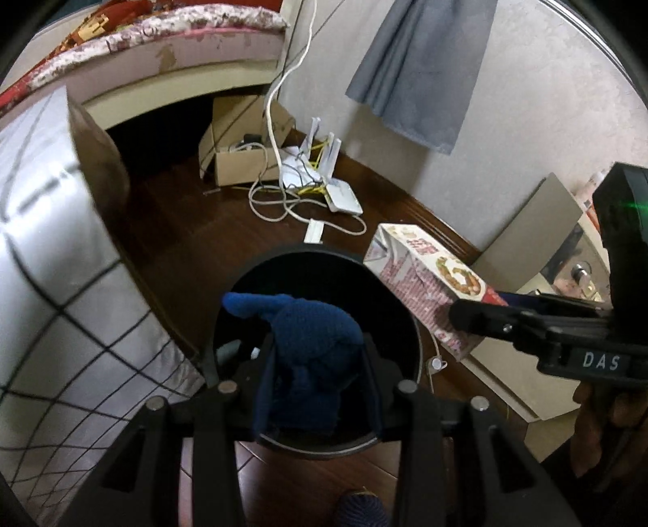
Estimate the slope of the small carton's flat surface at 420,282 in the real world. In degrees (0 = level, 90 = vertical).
77 degrees
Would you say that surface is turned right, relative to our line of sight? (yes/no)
No
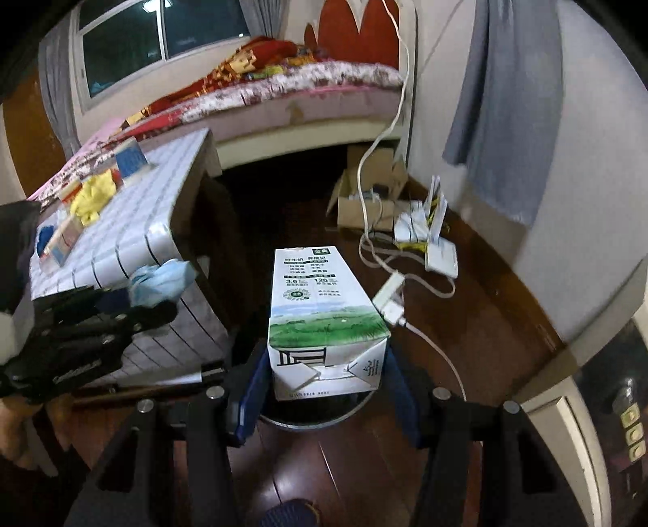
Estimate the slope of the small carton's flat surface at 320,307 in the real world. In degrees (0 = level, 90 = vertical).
19 degrees
